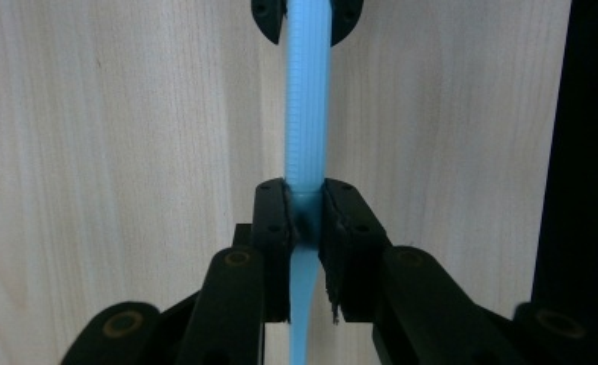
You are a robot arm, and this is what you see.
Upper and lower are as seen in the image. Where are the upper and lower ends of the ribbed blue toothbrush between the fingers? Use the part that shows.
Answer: (309, 0) and (302, 364)
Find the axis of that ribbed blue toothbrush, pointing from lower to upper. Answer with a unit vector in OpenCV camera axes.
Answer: [0.01, -0.97, -0.26]
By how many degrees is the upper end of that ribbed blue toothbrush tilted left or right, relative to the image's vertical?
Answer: 1 deg right
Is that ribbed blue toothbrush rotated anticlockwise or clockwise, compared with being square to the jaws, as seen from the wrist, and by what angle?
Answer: 0 deg
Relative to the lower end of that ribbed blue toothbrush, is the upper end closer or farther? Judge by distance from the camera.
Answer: closer
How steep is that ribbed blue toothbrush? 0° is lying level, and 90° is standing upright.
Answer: 4 deg
